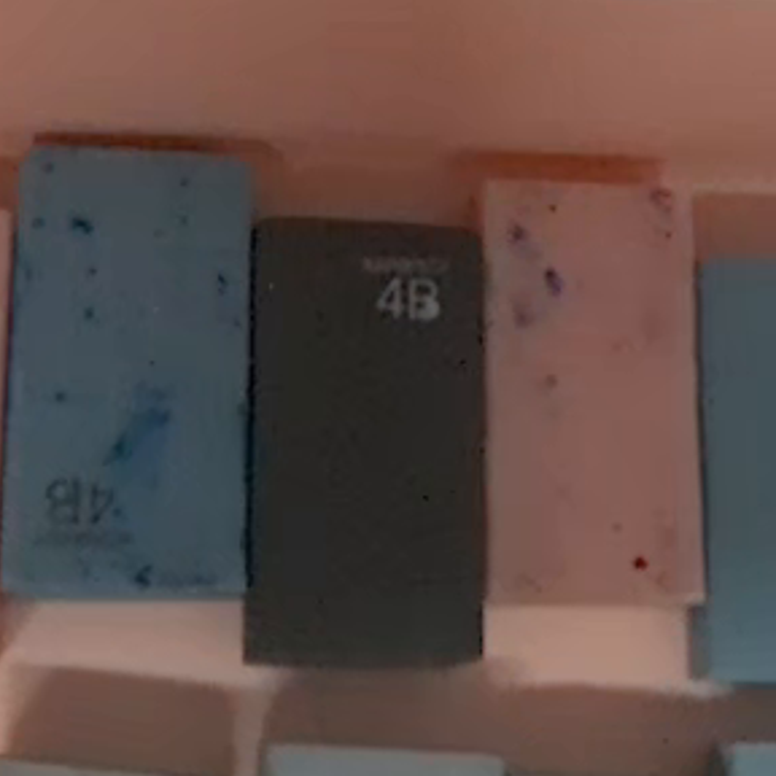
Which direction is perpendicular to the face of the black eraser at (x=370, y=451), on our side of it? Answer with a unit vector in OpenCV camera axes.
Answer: x=0.19, y=-0.17, z=-0.97
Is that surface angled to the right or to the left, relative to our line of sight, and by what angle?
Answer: to the right by 11°
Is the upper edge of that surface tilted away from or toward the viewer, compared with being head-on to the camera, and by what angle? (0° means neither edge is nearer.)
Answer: away from the viewer by 8°
